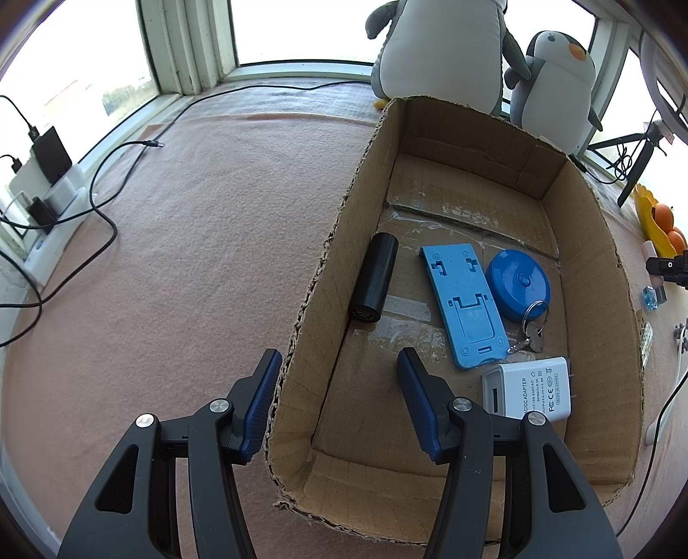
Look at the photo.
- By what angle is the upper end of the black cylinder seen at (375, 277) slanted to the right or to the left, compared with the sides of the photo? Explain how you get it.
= Ends: upper (387, 232); lower (363, 321)
Result: Right by 15°
